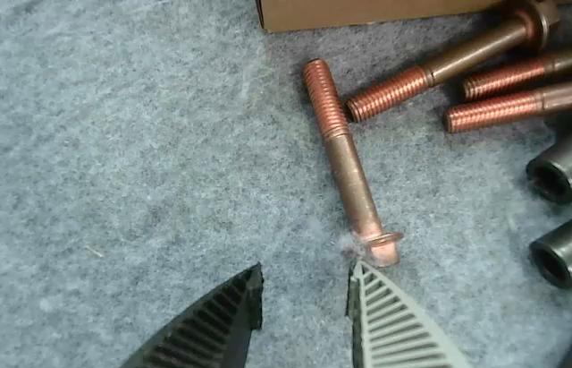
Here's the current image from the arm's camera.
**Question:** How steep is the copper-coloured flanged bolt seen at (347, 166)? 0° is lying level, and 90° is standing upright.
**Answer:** 5 degrees.

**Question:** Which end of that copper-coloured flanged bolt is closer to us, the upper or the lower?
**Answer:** Lower.

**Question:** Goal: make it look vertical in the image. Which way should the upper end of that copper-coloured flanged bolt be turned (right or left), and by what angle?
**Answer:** Turn it right by 18 degrees.

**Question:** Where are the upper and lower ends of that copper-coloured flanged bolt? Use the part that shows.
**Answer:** (312, 60) and (381, 268)

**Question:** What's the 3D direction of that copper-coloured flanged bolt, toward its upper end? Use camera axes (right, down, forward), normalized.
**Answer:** (-0.27, -0.92, 0.29)

